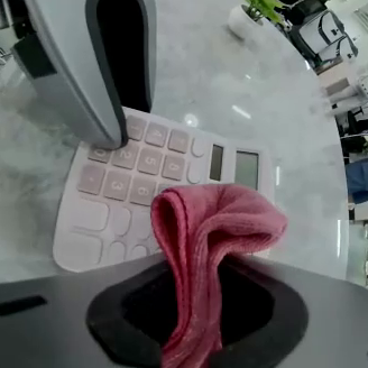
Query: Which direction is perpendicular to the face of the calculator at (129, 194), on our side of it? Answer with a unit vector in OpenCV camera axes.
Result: (0.27, -0.16, -0.95)
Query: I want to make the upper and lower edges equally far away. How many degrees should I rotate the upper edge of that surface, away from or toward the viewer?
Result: Turn it toward the viewer by 6°
